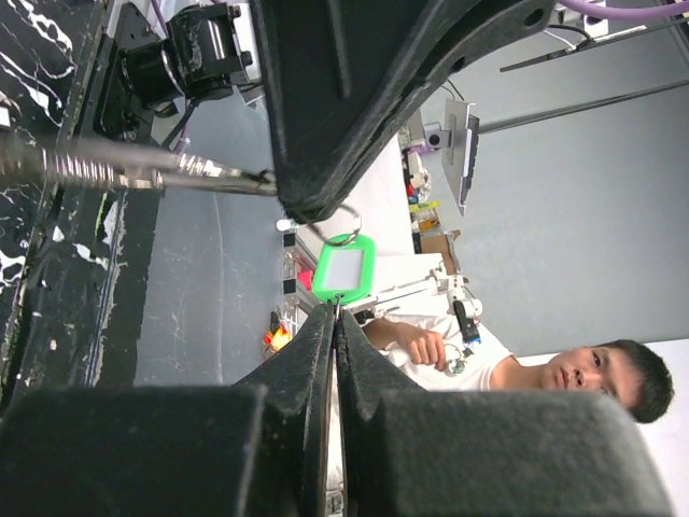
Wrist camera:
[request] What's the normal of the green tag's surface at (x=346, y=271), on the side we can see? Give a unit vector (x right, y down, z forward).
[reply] x=0.00, y=-0.77, z=-0.63
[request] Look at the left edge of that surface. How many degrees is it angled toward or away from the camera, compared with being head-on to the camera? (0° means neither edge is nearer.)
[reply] 0 degrees
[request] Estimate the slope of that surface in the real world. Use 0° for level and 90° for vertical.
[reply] 74 degrees
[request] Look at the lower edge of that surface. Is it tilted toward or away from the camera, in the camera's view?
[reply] toward
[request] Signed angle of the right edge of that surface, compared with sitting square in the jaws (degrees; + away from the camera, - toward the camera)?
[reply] -1
